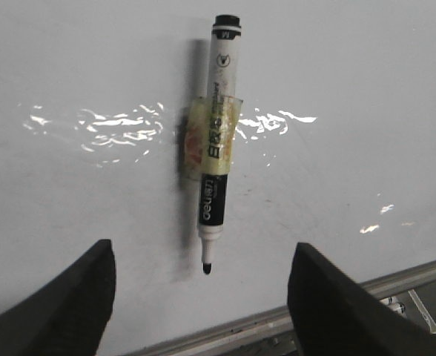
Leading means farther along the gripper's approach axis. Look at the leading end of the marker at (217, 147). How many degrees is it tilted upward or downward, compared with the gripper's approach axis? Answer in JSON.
{"direction": "up", "degrees": 75}
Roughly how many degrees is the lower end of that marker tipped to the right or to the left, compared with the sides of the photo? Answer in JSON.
{"direction": "left", "degrees": 5}
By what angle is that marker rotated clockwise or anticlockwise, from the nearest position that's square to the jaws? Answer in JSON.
{"direction": "clockwise", "degrees": 2}
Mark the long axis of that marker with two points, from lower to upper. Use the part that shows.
(207, 274) and (228, 15)
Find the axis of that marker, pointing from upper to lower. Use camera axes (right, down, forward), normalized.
(-0.08, 0.99, 0.13)
